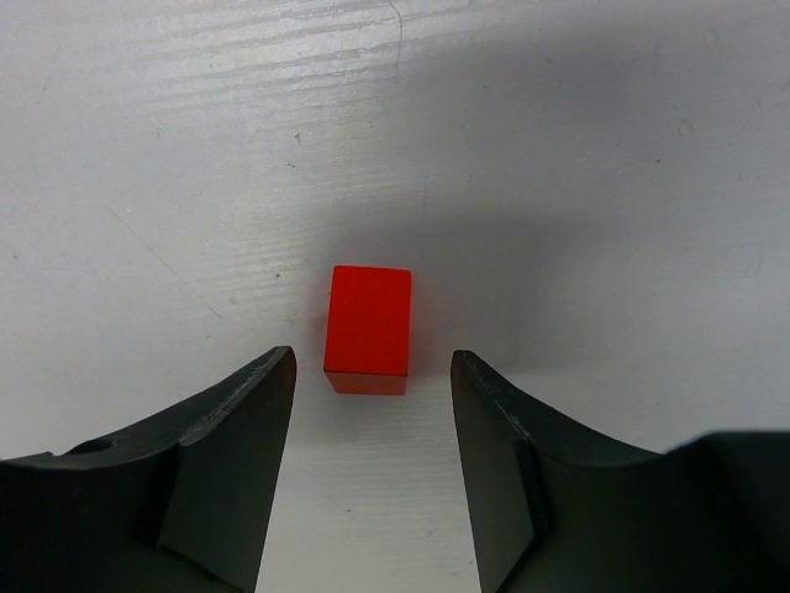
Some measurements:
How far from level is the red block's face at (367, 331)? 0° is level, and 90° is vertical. 41°
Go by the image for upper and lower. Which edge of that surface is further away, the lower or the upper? The upper edge
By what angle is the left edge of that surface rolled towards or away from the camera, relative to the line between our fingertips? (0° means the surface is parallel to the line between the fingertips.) Away from the camera by 2°
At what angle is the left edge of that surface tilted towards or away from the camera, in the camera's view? Away from the camera by 4°
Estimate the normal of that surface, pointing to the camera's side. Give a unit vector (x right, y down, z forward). [-0.02, -0.29, -0.96]
